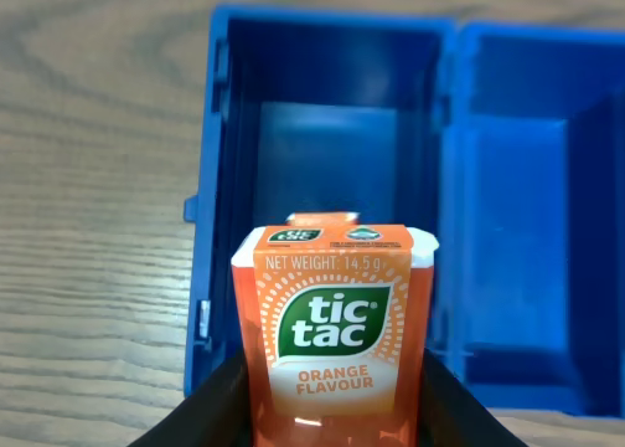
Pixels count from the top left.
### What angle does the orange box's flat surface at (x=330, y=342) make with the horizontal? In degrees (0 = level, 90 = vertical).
21°

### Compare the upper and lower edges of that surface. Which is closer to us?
The upper edge

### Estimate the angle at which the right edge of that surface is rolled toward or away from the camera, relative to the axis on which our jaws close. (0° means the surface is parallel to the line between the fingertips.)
3° away from the camera

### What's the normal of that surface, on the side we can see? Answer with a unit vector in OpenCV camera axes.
(-0.04, 0.25, -0.97)

